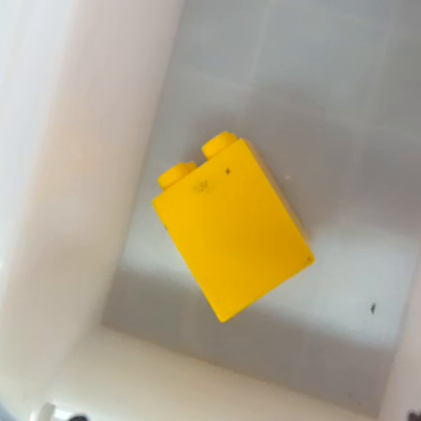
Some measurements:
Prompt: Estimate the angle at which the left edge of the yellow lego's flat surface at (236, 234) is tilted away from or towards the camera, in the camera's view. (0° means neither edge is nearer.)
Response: 6° away from the camera

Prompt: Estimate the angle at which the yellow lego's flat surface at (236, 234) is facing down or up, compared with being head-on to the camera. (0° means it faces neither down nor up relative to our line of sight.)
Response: 7° down

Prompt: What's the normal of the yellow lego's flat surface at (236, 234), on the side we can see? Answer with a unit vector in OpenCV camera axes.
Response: [-0.15, 0.09, -0.99]

